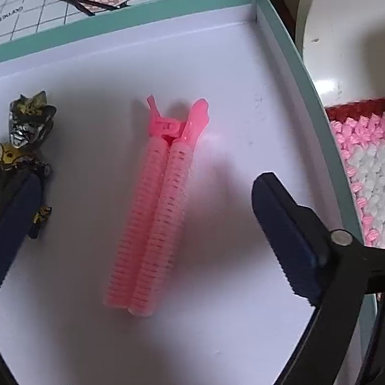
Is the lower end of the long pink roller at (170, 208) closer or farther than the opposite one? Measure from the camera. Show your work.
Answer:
Ends: lower (139, 316); upper (196, 97)
Axis, upper to lower (right, down, forward): [-0.21, 0.95, -0.23]
Result: closer
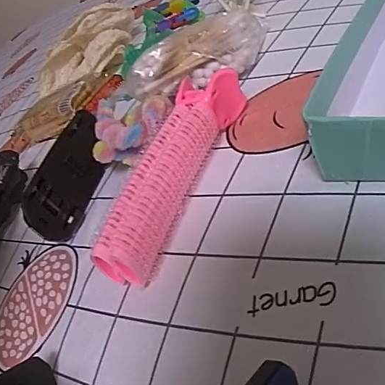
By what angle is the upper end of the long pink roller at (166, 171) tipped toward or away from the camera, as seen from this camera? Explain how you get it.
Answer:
Ends: upper (232, 69); lower (113, 280)
Axis, lower to upper (right, down, forward): [0.39, -0.75, 0.54]
Result: 36° away
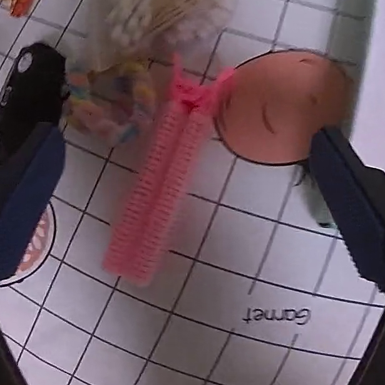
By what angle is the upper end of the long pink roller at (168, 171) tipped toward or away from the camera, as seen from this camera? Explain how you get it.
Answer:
Ends: upper (210, 60); lower (124, 279)
Axis, lower to upper (right, down, forward): [0.34, -0.94, 0.04]
Result: 4° away
